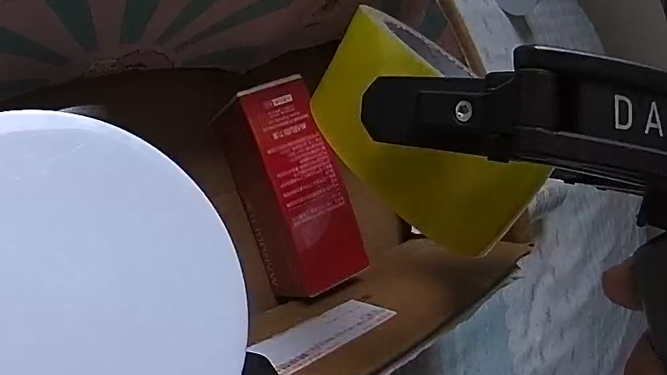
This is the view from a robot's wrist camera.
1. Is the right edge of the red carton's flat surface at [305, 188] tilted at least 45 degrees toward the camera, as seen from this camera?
no
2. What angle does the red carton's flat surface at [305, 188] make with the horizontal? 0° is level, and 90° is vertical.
4 degrees
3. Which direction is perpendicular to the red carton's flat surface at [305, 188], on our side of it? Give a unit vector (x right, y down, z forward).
x=0.56, y=-0.18, z=-0.81
